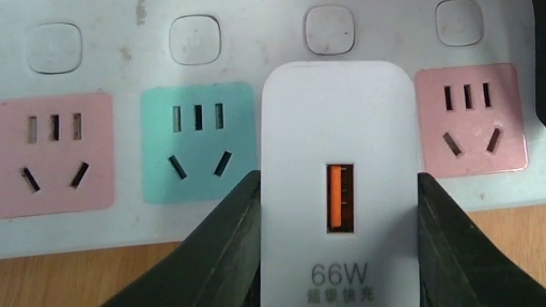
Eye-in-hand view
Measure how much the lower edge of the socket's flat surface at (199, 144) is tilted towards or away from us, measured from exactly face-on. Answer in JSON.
{"direction": "away", "degrees": 4}
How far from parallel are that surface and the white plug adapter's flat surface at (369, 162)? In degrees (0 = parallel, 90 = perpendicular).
4 deg
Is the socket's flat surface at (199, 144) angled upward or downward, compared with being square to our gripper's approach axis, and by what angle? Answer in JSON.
{"direction": "up", "degrees": 35}
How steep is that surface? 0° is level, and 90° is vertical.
0 deg
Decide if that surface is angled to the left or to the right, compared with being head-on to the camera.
Left
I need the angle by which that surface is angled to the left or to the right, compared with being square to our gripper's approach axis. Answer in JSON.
{"direction": "right", "degrees": 5}
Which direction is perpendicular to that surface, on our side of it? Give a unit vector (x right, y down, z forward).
x=-0.09, y=0.09, z=-0.99
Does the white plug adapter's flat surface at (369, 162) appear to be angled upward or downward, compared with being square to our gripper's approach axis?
Up
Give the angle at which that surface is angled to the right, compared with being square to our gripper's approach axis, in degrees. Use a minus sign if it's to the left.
3
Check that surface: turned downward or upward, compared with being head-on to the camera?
Down
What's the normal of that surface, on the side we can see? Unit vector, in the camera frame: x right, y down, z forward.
x=-0.12, y=0.15, z=-0.98
